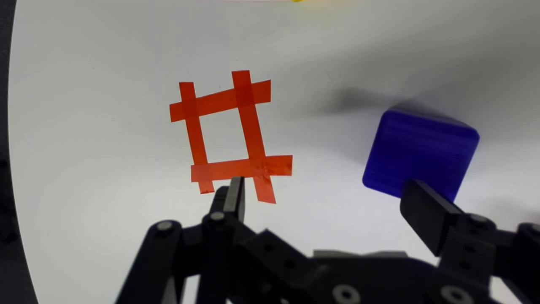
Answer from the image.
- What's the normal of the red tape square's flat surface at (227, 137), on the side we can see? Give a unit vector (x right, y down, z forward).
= (-0.43, 0.18, -0.89)
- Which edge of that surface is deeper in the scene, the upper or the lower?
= lower
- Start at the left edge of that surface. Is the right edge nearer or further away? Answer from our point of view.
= nearer
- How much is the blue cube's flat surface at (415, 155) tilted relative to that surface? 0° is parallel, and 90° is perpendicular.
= 2°
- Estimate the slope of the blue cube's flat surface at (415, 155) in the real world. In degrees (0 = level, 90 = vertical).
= 2°
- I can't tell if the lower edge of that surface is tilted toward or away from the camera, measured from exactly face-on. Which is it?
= away
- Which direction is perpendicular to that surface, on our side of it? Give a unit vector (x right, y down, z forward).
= (-0.45, 0.19, -0.87)
